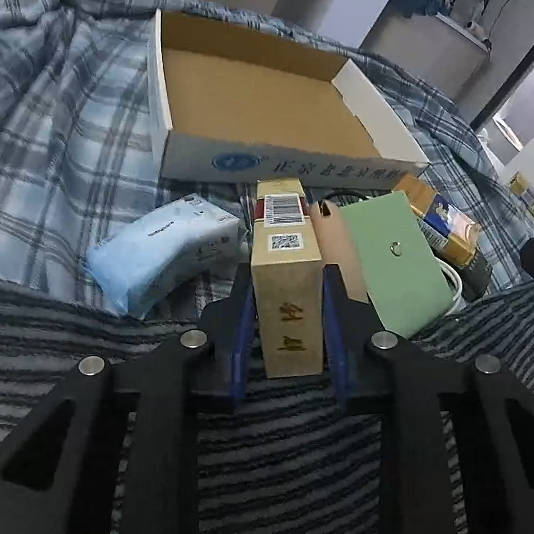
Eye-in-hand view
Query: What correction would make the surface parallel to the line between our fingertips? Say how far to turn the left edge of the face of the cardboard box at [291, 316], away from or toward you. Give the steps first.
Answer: Normal (right, down, forward): (0.02, 0.52, -0.85)
Line between the fingertips: (1.00, 0.01, -0.05)
Result: Turn it 4° away from me.
